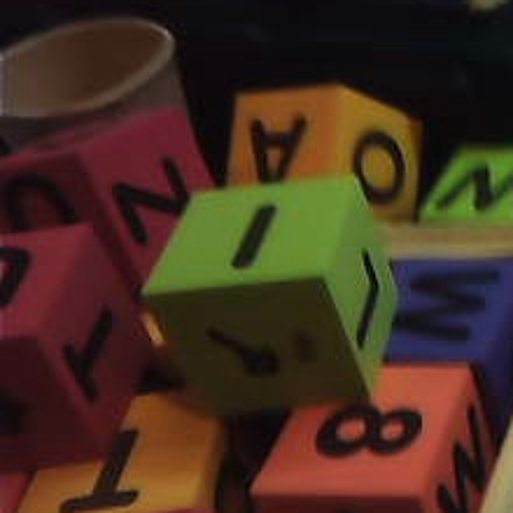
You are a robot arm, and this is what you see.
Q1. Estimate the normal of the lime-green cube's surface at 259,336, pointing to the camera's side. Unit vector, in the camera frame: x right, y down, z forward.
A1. [-0.24, 0.60, -0.76]

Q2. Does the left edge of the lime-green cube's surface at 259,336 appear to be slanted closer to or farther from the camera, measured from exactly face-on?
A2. farther

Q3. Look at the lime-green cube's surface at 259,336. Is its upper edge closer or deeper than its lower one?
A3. closer

